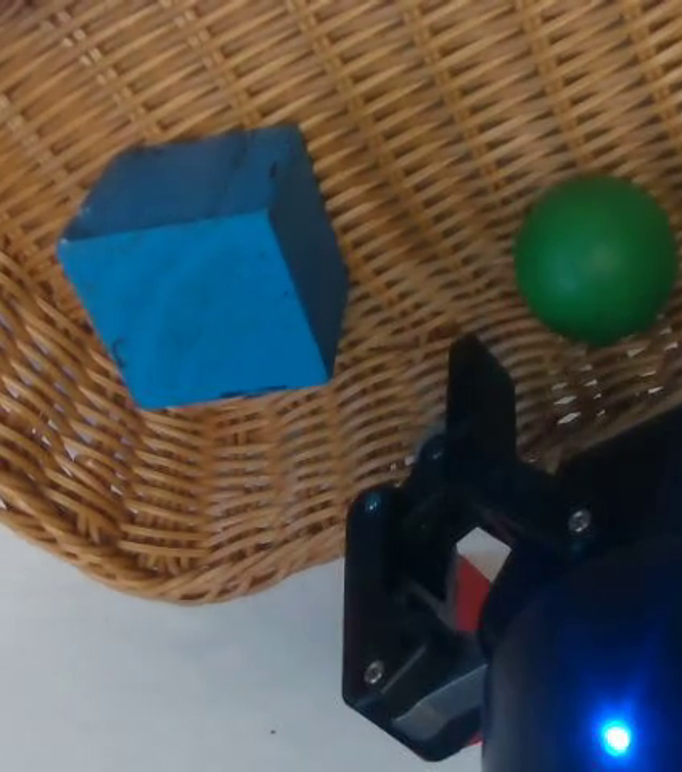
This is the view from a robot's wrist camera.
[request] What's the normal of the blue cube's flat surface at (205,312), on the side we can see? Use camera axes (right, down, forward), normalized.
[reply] [-0.11, 0.60, -0.79]
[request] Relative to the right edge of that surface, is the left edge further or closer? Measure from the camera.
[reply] further
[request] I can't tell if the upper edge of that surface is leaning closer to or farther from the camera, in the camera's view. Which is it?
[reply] closer
